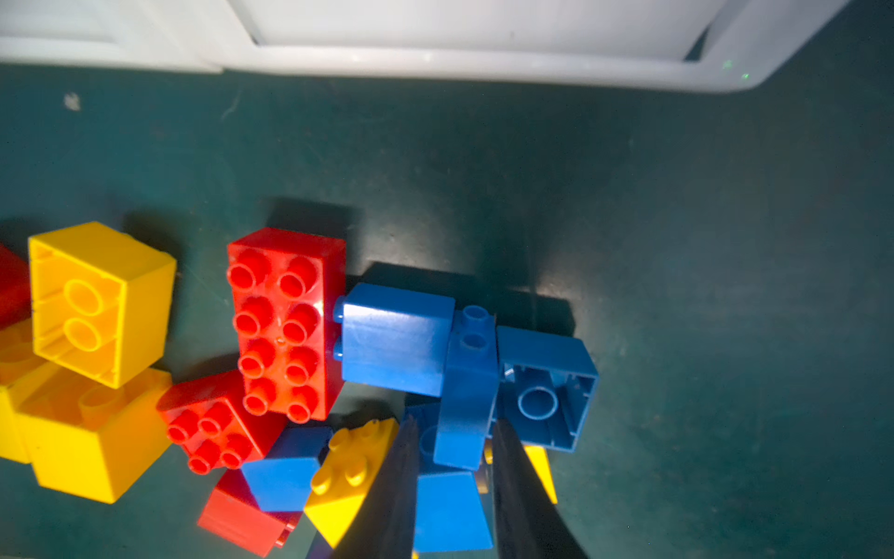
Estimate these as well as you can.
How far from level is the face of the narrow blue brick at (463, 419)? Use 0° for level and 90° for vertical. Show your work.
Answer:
Normal (right, down, forward): [-0.09, 0.35, -0.93]
Up: [-0.08, 0.39, -0.92]
Result: 3°
